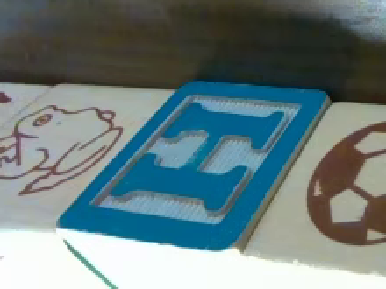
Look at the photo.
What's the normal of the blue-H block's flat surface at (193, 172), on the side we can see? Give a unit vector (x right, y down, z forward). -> (-0.52, -0.53, -0.67)
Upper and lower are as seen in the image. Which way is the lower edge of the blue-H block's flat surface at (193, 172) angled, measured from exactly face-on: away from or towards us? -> Towards.
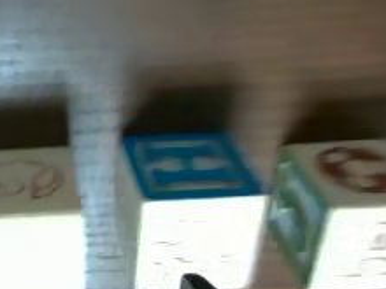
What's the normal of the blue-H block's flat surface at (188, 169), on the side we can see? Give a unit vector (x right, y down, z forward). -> (0.12, -0.84, -0.53)
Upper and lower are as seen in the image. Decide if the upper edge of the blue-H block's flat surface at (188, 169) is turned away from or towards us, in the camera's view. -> Away.
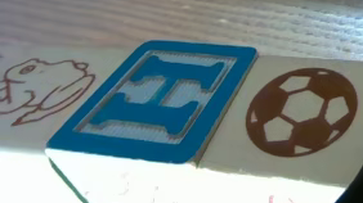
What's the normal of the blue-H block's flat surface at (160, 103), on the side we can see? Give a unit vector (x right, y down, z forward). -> (-0.41, -0.64, -0.65)
